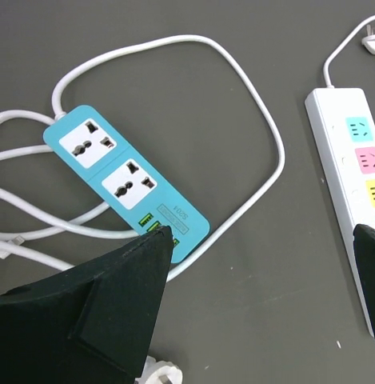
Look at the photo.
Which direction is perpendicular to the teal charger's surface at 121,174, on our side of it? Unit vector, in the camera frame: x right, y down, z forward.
(0.02, -0.20, -0.98)

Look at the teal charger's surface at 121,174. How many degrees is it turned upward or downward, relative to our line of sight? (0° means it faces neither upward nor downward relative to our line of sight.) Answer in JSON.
{"direction": "up", "degrees": 15}

